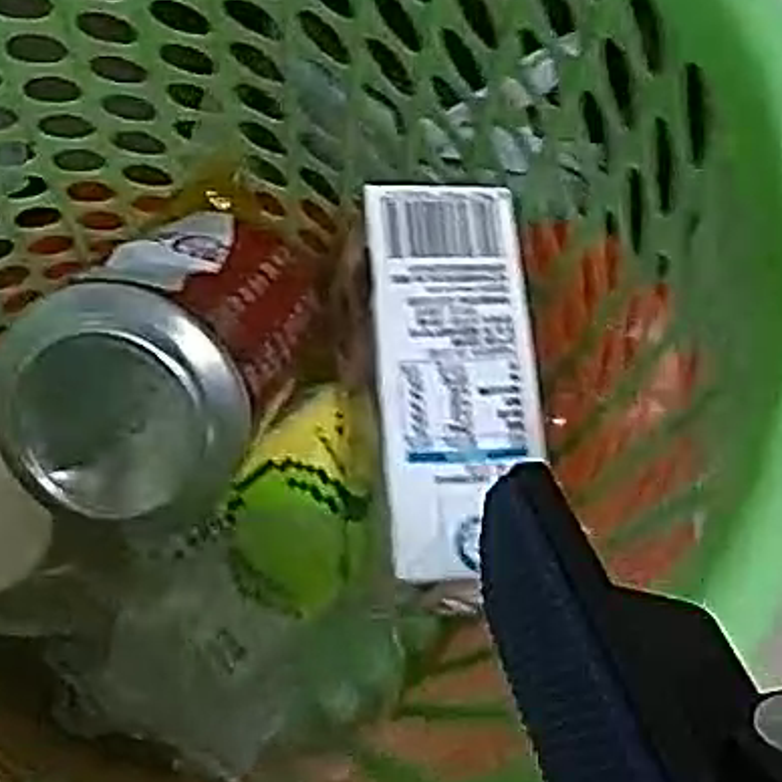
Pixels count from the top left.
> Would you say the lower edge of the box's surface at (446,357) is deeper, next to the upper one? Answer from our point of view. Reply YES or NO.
NO
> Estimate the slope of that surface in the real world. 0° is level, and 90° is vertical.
4°.
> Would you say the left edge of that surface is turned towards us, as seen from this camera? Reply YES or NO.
YES
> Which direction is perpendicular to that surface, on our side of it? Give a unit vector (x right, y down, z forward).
[0.11, -0.39, -0.91]
